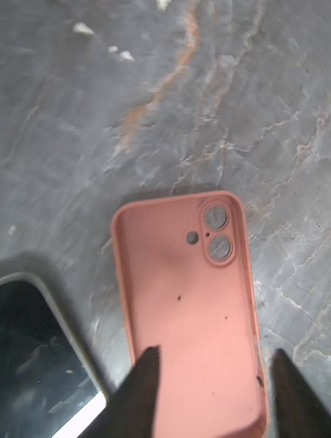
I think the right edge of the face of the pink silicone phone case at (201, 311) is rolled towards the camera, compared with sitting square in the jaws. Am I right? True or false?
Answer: false
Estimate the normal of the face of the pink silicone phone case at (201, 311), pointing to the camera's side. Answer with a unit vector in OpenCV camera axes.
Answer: [0.04, 0.02, -1.00]
